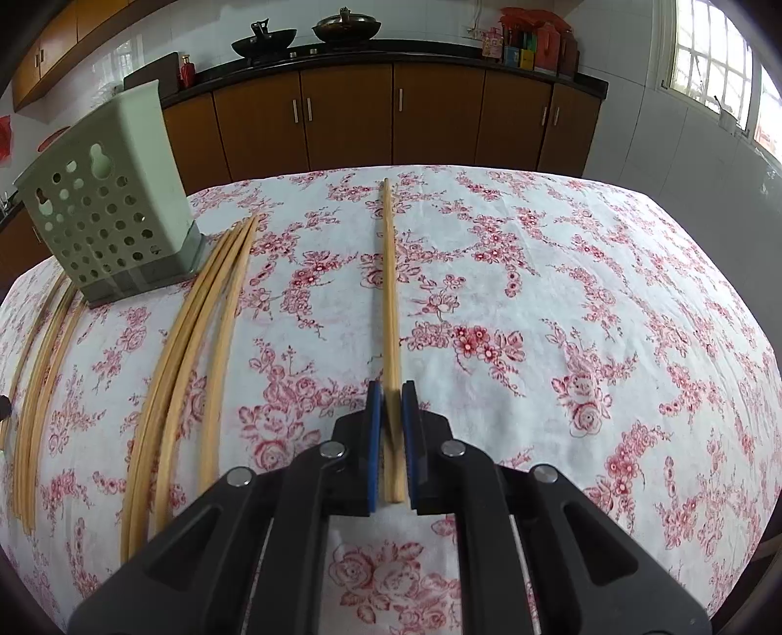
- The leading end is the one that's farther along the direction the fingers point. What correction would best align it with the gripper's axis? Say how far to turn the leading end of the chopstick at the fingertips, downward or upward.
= Turn it 35 degrees downward.
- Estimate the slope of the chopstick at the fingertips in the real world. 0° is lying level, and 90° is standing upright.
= 0 degrees.
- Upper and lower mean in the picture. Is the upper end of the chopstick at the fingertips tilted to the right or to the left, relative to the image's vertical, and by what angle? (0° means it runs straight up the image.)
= 1 degree to the left.
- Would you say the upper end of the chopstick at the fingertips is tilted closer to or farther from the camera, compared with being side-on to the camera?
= Farther from the camera.
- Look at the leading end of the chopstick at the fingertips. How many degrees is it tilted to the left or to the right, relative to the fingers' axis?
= 1 degree to the left.
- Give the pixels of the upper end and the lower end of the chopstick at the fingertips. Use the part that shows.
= (387, 178) and (394, 502)
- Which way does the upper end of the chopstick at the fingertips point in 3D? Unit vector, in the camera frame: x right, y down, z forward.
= [-0.02, -0.76, 0.65]
